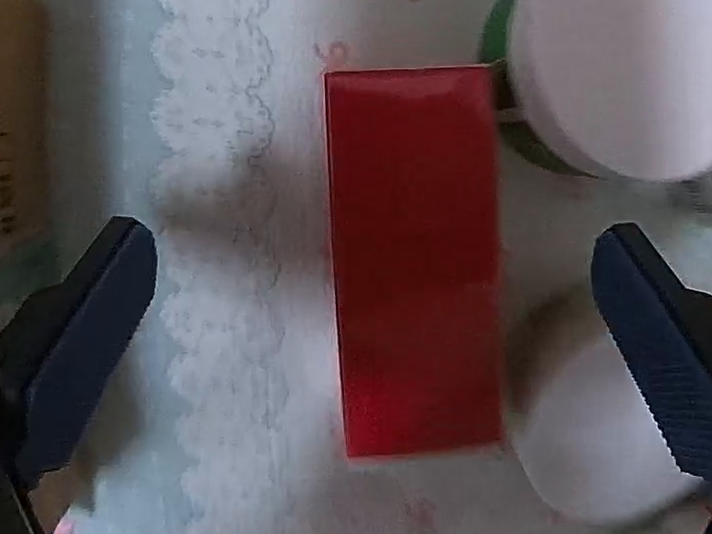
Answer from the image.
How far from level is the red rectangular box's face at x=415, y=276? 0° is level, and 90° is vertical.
7°.
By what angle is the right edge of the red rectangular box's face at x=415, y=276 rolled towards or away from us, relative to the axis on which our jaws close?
3° away from us.
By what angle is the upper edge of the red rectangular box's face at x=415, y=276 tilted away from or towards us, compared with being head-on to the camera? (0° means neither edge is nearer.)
17° towards us.
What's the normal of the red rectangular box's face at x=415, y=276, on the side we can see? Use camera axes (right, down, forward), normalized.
(0.04, 0.28, -0.96)
